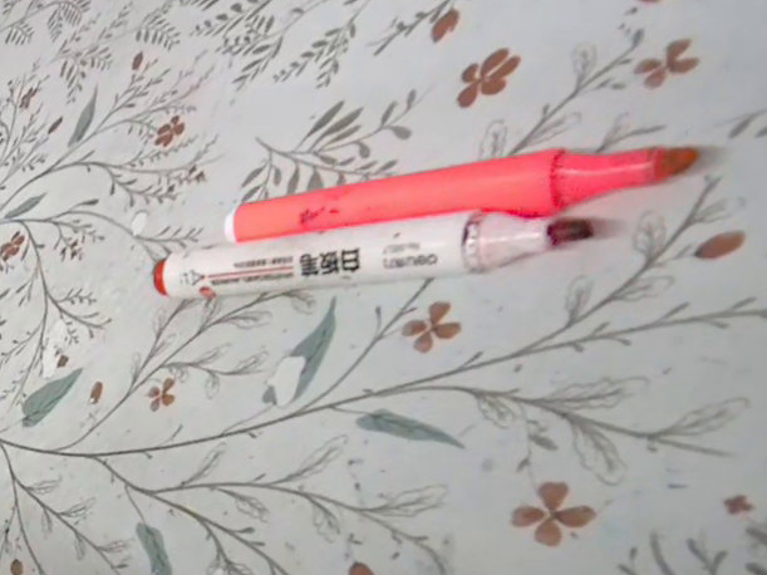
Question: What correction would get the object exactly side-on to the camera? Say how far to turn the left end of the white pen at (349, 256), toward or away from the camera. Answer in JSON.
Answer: {"turn": "toward", "degrees": 32}

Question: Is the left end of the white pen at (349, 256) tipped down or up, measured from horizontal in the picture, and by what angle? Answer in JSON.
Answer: {"direction": "down", "degrees": 6}

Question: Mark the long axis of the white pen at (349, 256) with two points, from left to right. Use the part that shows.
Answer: (153, 277) and (591, 231)

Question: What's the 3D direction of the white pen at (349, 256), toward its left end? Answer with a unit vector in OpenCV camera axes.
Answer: x=-0.88, y=0.01, z=0.48

